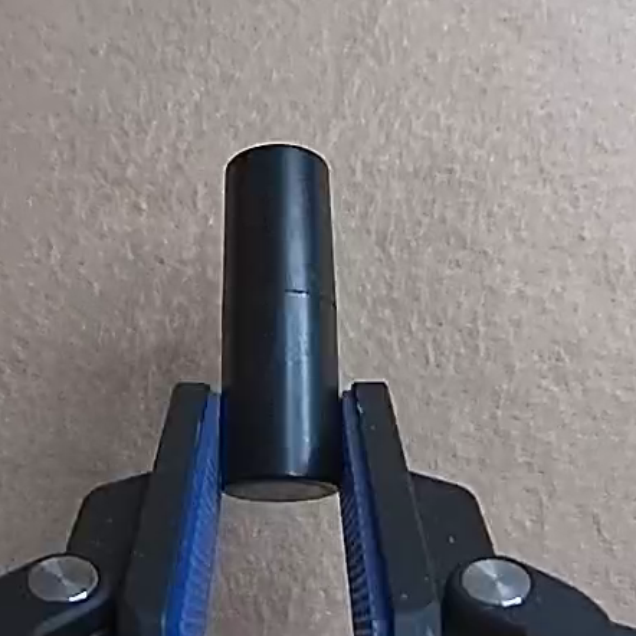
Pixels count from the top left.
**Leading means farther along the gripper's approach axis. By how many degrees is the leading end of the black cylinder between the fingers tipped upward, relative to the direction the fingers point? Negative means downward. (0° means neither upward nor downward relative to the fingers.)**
42

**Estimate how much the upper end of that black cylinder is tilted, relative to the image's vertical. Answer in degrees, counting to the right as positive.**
0

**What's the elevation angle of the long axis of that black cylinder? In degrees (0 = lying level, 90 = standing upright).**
8 deg

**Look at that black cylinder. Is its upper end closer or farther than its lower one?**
Farther

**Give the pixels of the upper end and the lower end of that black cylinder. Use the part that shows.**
(x=280, y=144) and (x=279, y=500)

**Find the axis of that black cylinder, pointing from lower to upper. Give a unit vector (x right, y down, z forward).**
x=-0.02, y=-0.91, z=0.40

